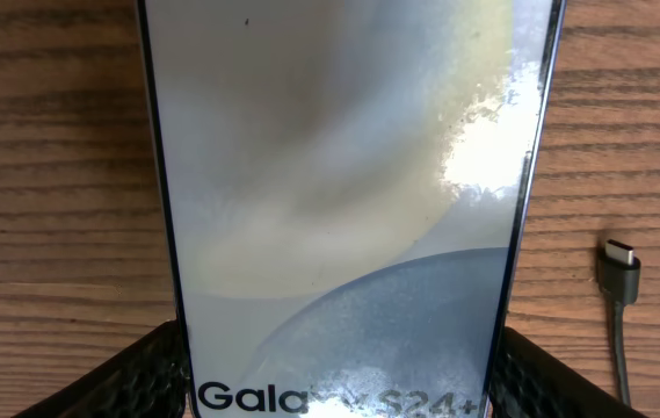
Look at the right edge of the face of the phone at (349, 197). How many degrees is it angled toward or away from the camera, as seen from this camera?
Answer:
Toward the camera by 1°.
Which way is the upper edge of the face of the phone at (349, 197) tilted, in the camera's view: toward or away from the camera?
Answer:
Toward the camera.
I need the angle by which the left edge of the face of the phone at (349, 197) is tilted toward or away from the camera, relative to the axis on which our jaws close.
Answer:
Away from the camera by 1°.
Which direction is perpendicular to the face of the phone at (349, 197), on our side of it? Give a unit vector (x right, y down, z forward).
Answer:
(-0.06, 0.33, -0.94)
